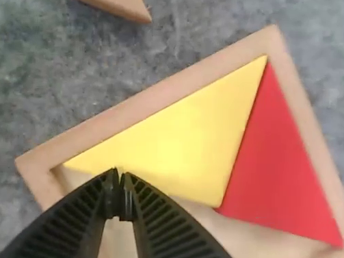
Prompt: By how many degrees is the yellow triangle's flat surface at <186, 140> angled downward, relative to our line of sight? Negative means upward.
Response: 6

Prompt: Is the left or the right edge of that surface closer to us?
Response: left

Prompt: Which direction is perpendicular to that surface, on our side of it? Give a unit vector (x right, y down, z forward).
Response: x=0.24, y=0.07, z=-0.97

